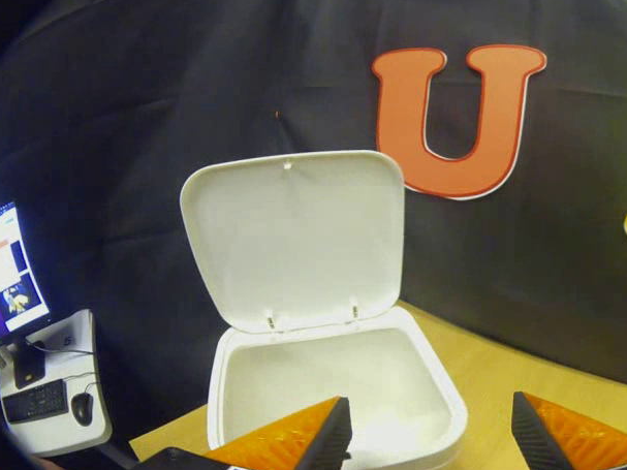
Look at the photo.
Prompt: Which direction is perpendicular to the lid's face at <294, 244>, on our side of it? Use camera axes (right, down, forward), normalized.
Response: [0.08, 0.41, -0.91]

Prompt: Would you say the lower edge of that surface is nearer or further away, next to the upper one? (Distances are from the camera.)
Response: Further away.

